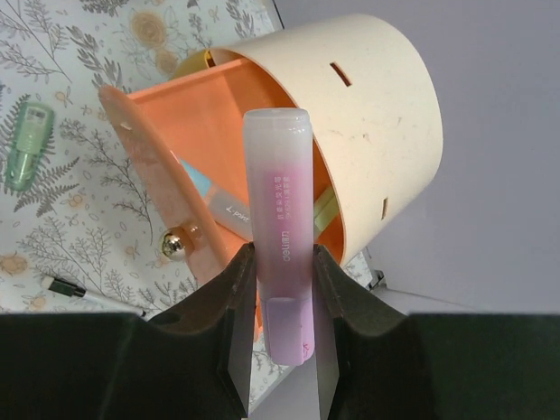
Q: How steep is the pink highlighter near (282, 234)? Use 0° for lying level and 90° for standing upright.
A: 16°
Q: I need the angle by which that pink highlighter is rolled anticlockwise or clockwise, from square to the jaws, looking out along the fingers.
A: anticlockwise by 2°
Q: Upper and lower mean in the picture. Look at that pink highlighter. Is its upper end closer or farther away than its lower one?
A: closer
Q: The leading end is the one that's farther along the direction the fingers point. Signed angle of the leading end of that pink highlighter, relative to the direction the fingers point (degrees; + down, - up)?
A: -65
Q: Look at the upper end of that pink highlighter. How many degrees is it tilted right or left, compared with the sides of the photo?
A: left by 3°
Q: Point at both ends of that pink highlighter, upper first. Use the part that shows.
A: (276, 108) and (289, 365)
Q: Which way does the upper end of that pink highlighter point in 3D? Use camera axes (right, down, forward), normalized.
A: [-0.05, -0.91, -0.42]
